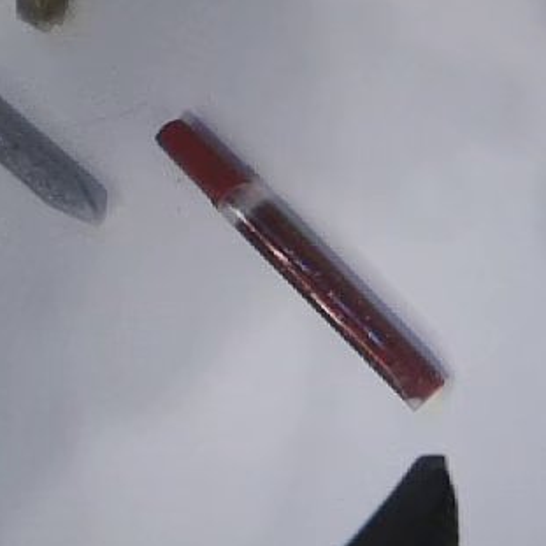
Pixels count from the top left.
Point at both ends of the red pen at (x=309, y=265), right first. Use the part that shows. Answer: (x=437, y=392) and (x=166, y=123)
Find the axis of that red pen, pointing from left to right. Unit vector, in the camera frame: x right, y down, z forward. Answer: [0.65, 0.69, -0.32]
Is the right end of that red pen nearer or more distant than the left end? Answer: Nearer.
